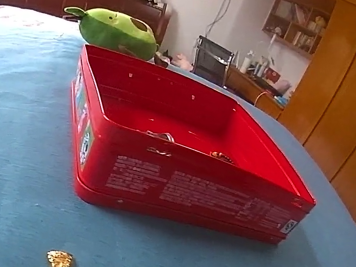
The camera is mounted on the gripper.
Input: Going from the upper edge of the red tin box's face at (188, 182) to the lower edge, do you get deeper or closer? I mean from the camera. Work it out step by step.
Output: Normal (right, down, forward): (0.29, 0.50, -0.81)
Result: Deeper
